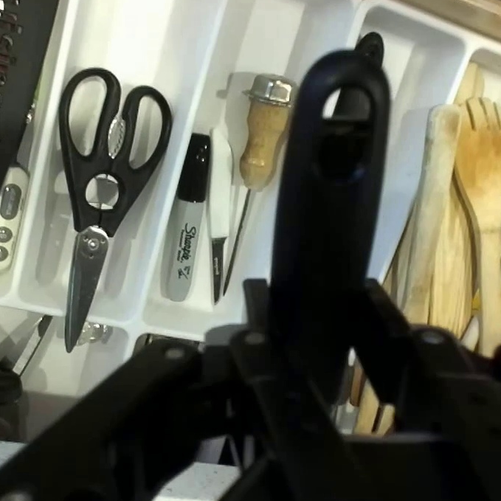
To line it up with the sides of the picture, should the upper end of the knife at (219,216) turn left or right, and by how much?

turn it 2° left

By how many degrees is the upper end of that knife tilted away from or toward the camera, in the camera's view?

11° toward

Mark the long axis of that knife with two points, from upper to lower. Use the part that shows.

(222,127) and (216,302)

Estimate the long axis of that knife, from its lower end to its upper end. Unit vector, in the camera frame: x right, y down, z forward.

x=0.05, y=-0.97, z=-0.25

